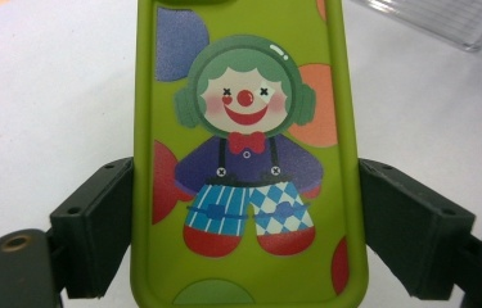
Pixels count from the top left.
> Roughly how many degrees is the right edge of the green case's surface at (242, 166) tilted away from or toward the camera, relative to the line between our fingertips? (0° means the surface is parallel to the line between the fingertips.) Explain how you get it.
Normal (right, down, forward): [0.07, -0.14, -0.99]
Line between the fingertips: [1.00, 0.00, 0.07]
Result: 0 degrees.
